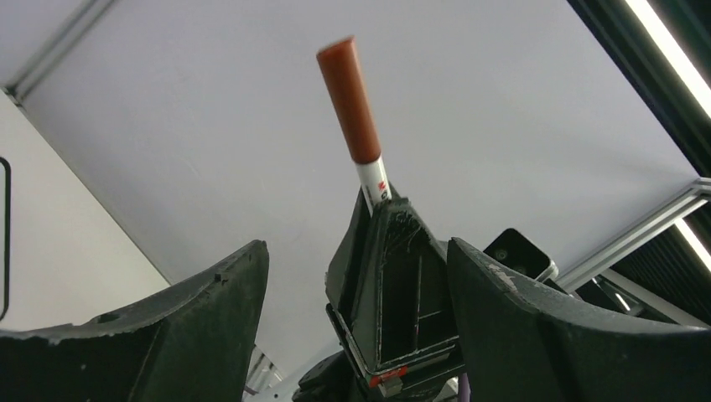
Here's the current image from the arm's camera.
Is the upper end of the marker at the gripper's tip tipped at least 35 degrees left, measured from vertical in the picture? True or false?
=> False
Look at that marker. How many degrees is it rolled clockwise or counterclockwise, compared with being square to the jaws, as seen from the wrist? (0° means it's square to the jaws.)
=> 14 degrees counterclockwise
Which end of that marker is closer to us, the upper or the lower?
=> Upper
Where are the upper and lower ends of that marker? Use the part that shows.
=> column 332, row 42 and column 383, row 209
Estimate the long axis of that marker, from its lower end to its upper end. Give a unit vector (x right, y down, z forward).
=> [-0.26, -0.70, -0.66]
